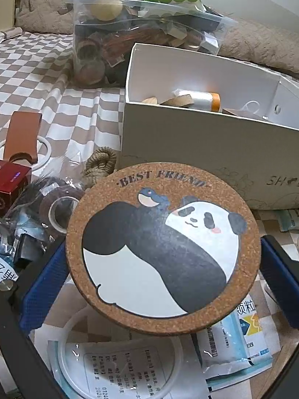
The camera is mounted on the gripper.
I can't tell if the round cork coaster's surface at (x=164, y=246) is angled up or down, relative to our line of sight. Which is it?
Up.
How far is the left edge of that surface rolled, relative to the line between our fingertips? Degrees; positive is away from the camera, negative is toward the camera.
-2
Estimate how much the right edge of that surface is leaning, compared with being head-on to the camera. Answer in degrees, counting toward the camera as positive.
-3
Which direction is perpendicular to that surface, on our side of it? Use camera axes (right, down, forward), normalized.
[0.00, -0.58, -0.81]
